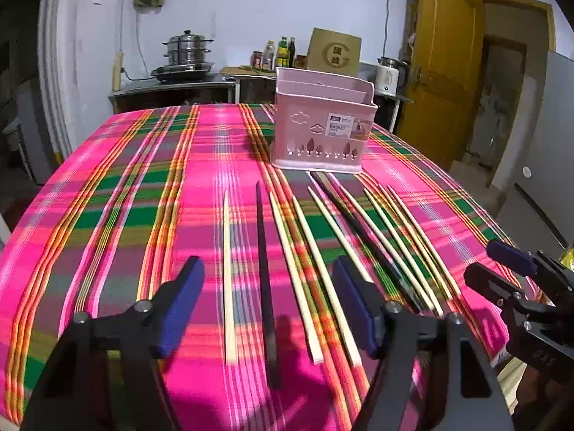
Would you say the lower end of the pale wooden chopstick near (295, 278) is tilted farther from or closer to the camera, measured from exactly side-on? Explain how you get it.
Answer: Ends: lower (319, 363); upper (270, 191)
Axis, upper to lower (right, down, forward): [0.22, 0.65, -0.73]
Result: closer to the camera
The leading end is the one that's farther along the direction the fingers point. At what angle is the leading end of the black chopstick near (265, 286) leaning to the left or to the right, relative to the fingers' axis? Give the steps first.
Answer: Ends: upper (257, 181); lower (274, 388)
Axis, lower to upper (right, down, forward): [-0.14, -0.65, 0.75]
Fingers: [-0.09, -0.34, 0.94]
Result: to the left by 4 degrees
